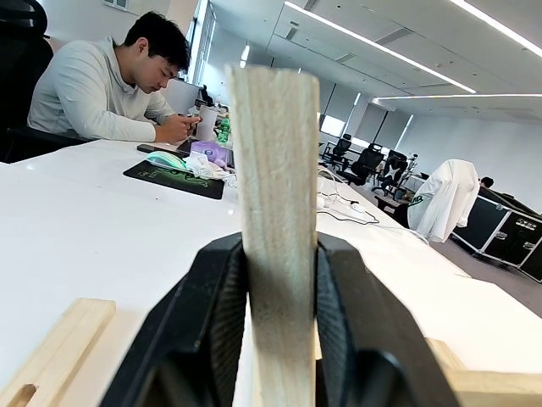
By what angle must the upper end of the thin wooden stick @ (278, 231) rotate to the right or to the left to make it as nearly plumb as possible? turn it 23° right
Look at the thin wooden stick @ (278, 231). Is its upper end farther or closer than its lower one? closer
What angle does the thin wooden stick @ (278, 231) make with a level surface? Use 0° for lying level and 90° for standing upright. 67°
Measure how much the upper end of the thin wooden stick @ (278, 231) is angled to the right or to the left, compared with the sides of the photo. 3° left
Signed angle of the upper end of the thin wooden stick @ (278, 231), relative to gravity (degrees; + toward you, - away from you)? -3
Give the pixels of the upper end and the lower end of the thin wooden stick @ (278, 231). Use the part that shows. (268, 66) and (288, 406)
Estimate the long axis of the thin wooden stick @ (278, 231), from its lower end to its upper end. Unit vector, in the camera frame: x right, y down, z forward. [-0.06, -0.98, -0.19]
